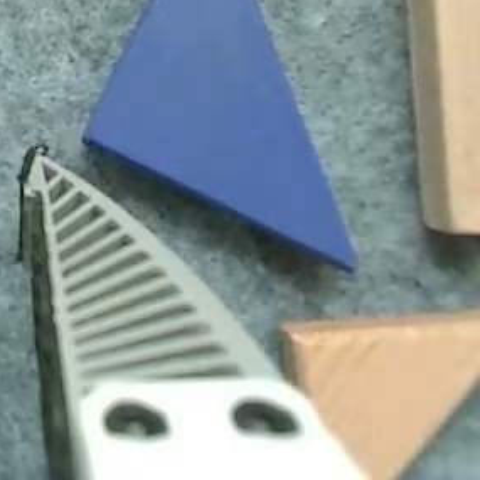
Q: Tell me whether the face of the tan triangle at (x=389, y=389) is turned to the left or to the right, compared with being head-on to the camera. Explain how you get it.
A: Normal (right, down, forward): (0.23, 0.09, -0.97)
Result: to the right
